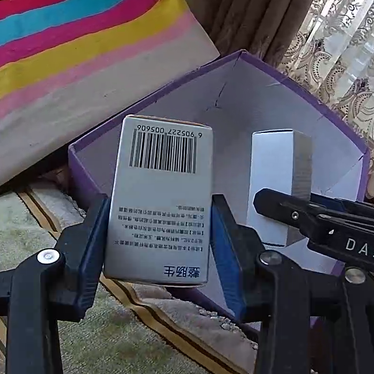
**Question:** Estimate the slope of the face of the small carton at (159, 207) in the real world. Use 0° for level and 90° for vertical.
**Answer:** 20°

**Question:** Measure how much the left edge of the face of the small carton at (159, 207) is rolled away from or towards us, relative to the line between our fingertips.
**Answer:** Towards by 4°

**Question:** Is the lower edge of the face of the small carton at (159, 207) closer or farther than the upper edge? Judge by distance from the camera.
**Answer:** Closer

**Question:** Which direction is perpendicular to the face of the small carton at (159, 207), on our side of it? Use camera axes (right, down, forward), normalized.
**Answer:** (0.17, -0.24, -0.96)

